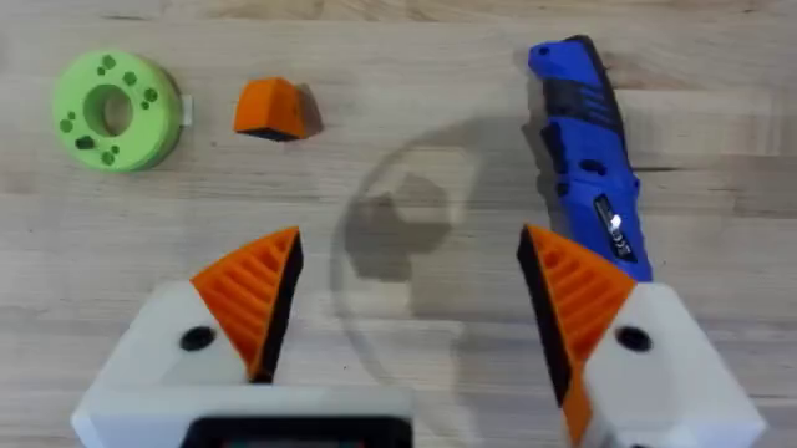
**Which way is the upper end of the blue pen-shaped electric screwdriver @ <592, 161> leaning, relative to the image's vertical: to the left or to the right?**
To the left

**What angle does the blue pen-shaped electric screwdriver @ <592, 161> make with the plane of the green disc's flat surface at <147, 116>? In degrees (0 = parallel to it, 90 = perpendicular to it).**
4 deg

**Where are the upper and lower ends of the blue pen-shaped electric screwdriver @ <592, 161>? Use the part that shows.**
<562, 35> and <621, 285>

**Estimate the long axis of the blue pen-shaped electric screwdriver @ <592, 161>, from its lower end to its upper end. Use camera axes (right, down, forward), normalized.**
x=-0.23, y=-0.97, z=-0.02

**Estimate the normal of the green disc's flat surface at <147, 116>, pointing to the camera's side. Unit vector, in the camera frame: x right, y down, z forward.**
x=-0.06, y=0.11, z=-0.99

